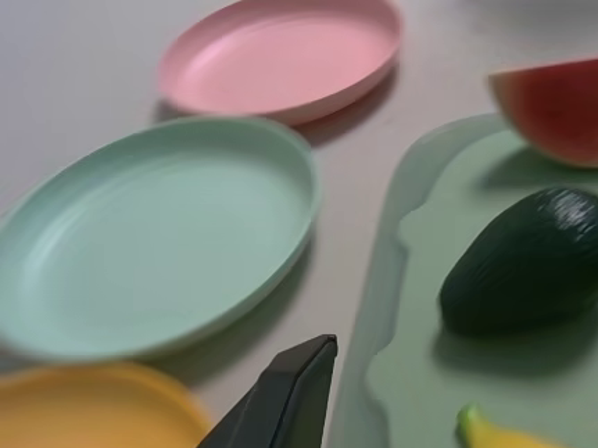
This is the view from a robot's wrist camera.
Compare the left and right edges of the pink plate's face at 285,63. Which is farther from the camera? the left edge
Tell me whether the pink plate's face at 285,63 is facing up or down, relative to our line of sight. up
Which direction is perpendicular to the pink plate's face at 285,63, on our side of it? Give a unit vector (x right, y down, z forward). x=-0.28, y=-0.71, z=-0.65
